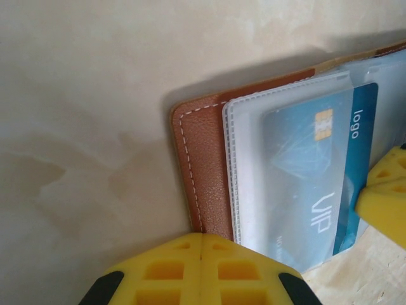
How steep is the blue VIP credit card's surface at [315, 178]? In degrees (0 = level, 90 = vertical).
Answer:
8°.
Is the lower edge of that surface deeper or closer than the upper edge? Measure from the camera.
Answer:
Deeper.
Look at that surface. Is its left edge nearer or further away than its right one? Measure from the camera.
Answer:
Nearer.
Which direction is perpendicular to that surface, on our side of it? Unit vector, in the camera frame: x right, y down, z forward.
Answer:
[0.40, 0.33, -0.86]
